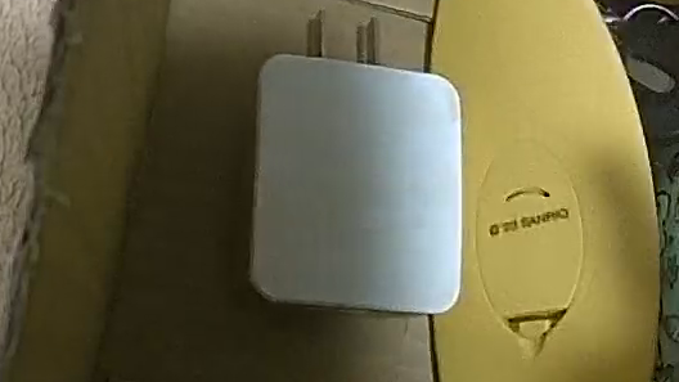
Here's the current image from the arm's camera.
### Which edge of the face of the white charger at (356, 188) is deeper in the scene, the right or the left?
Right

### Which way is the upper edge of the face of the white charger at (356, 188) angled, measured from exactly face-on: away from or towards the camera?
Away

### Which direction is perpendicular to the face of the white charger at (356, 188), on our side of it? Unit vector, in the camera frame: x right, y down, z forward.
(0.22, -0.22, -0.95)

